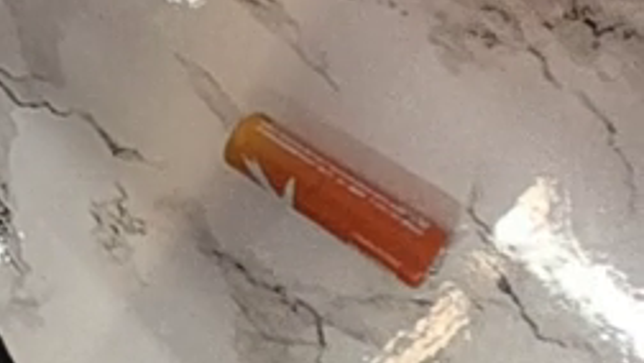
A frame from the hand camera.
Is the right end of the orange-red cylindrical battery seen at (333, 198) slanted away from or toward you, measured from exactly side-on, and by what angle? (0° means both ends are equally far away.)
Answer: Toward me by 14 deg
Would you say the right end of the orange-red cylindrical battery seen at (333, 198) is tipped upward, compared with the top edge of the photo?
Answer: No
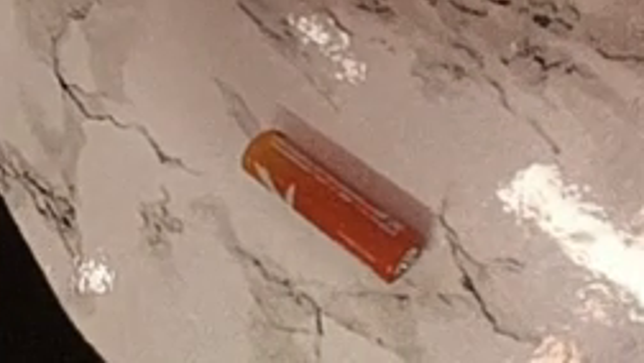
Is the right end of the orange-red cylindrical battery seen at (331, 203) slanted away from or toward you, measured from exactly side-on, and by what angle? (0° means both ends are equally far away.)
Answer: Toward me by 22 deg
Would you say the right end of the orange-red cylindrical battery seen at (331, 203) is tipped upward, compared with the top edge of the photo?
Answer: No
